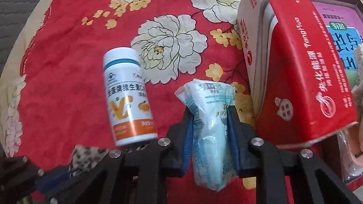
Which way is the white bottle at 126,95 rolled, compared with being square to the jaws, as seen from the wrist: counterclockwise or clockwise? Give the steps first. Ends: upper 119,47; lower 137,143
Axis, lower to upper (right, down, forward): (-0.30, -0.92, 0.24)
Fingers: (0.17, -0.45, 0.88)
Result: counterclockwise
